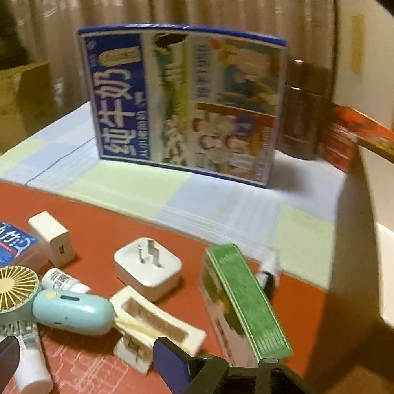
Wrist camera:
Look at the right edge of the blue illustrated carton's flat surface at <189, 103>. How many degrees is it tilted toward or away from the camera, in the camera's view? Toward the camera by 9°.
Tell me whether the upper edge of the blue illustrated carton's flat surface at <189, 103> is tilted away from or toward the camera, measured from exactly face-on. Toward the camera.
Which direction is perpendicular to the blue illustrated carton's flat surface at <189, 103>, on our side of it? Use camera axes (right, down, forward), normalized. [-0.17, 0.56, -0.81]
